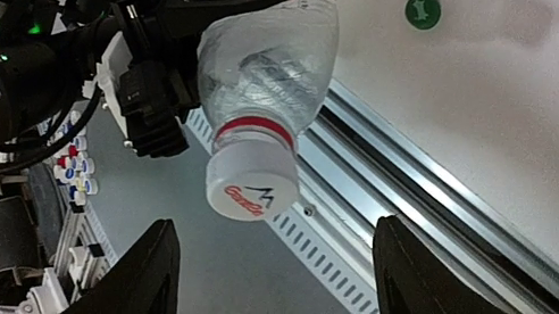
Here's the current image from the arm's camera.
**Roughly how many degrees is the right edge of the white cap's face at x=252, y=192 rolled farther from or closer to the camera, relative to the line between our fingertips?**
farther from the camera by 2 degrees

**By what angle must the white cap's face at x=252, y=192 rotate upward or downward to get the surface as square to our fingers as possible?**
turn it upward by 6 degrees

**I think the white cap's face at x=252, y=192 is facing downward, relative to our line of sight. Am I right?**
yes

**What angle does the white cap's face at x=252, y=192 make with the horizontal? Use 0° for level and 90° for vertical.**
57 degrees

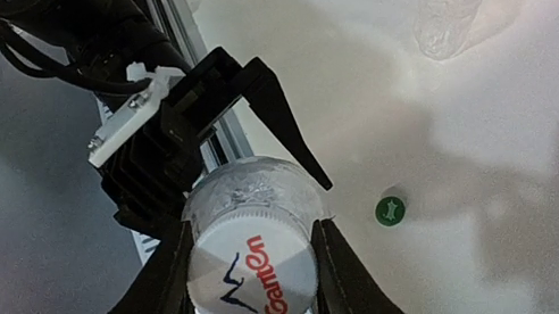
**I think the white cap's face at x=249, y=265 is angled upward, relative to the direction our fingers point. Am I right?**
yes

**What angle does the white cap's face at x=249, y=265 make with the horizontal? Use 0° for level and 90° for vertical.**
22 degrees

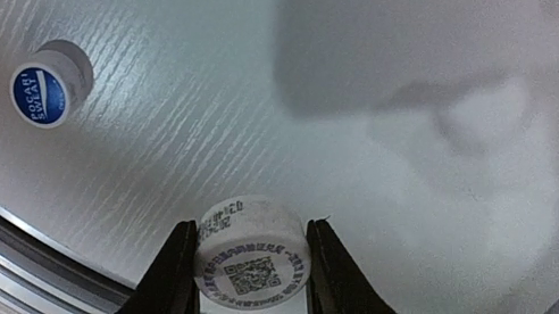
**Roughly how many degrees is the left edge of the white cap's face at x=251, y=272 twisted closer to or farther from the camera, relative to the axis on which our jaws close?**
closer to the camera by 5 degrees

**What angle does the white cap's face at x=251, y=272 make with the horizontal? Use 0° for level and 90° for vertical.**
3 degrees

